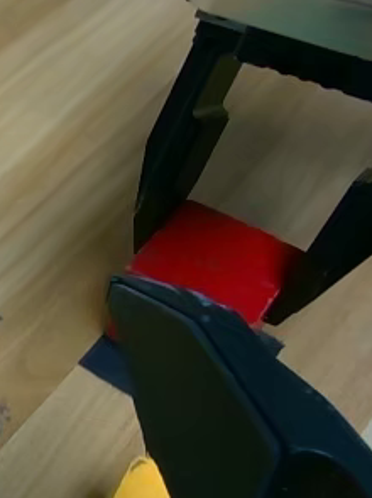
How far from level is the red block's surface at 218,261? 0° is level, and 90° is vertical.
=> 2°.
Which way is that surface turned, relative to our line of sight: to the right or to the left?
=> Right.
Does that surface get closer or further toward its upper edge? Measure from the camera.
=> Further.
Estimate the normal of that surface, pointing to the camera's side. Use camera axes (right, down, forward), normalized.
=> (0.22, -0.65, -0.73)
